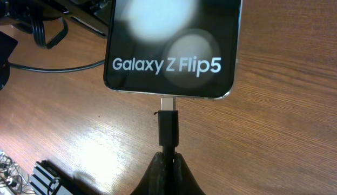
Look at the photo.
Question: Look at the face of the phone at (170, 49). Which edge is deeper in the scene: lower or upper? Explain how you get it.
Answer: Normal (right, down, forward): [-0.34, -0.09, -0.94]
Result: upper

